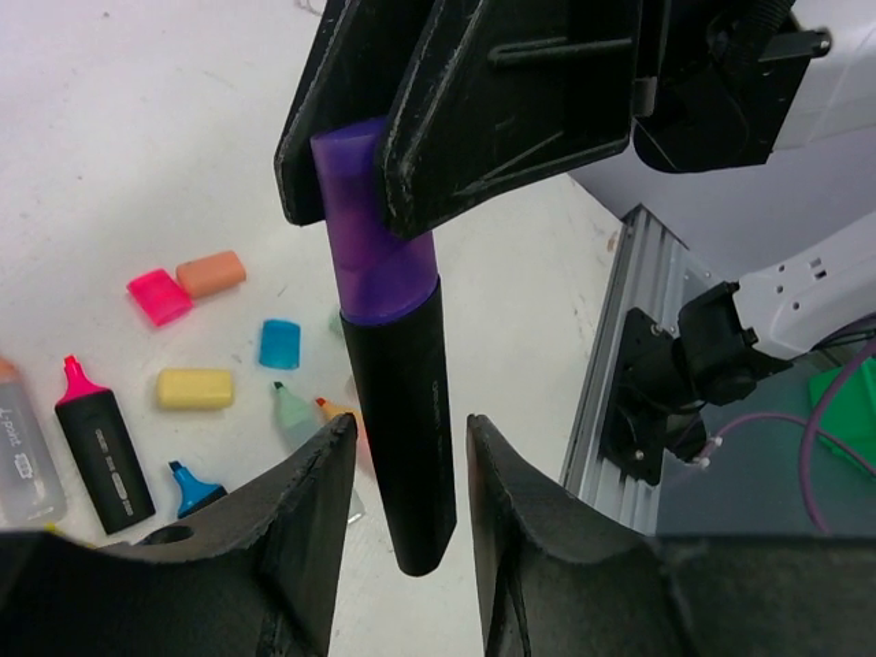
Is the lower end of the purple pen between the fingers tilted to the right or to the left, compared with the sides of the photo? Right.
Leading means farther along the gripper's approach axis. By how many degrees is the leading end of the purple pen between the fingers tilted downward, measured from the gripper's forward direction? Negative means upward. -72
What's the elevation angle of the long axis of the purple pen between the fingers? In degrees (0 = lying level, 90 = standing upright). 41 deg.
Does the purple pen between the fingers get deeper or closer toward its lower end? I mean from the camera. Deeper.
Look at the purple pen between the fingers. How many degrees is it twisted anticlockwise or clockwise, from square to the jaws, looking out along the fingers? Anticlockwise by 9 deg.
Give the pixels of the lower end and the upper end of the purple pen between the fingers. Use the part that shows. [441, 569] and [344, 124]
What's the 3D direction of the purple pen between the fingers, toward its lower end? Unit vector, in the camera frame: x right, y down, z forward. x=0.14, y=0.86, z=0.49
